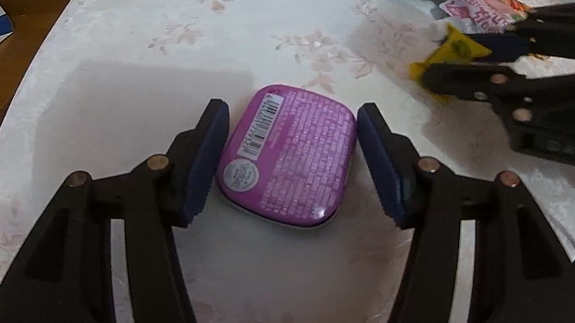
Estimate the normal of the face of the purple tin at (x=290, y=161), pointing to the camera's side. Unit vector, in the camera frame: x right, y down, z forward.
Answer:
x=0.06, y=-0.35, z=-0.94
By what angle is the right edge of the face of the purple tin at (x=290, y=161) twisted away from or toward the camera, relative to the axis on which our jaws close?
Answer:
away by 3 deg
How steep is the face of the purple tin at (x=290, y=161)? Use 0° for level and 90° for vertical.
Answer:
6 deg
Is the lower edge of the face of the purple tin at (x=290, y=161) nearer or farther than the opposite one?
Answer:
nearer
